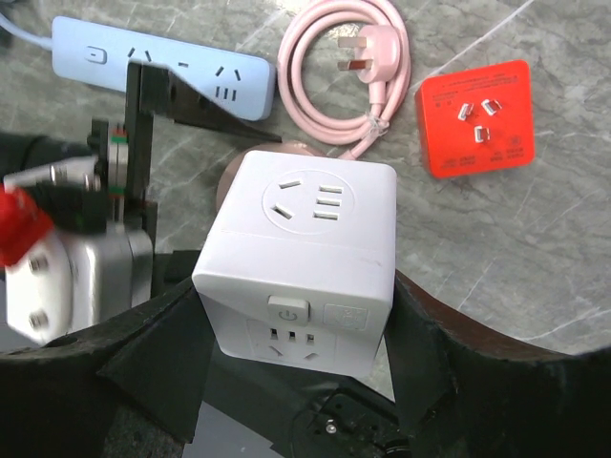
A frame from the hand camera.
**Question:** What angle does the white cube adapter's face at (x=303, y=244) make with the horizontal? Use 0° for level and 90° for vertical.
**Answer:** 57°

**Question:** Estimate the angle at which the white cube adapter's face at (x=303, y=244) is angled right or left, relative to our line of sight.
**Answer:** left by 2°

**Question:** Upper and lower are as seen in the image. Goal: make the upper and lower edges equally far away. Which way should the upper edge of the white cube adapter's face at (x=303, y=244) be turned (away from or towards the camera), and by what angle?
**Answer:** turn it towards the camera by 38°

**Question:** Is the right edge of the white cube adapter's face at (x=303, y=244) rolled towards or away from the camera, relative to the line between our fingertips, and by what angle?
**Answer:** 0°

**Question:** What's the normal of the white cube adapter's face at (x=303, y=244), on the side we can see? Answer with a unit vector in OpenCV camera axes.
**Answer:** (-0.02, -0.64, -0.76)

